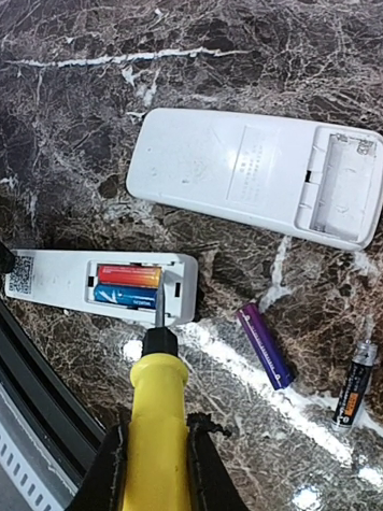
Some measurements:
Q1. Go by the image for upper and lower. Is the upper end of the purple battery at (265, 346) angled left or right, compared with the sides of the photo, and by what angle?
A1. left by 28 degrees

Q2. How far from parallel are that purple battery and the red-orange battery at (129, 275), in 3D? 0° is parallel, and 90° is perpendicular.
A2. 55 degrees

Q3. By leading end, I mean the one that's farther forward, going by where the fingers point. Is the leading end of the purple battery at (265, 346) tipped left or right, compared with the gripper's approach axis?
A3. left

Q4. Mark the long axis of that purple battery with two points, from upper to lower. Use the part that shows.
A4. (244, 306) and (286, 387)

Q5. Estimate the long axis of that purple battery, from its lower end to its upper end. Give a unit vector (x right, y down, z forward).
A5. (-0.45, -0.83, 0.34)

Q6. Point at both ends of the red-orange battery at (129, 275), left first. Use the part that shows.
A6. (98, 273) and (160, 278)

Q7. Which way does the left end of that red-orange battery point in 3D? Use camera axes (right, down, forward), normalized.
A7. (-0.89, -0.03, 0.45)

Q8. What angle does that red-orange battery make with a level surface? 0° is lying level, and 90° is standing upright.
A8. 1 degree

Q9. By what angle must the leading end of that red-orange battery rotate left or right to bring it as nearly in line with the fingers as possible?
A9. turn it right by 60 degrees

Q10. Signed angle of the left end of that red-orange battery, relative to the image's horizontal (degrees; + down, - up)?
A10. -4

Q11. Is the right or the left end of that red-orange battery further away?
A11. the left end

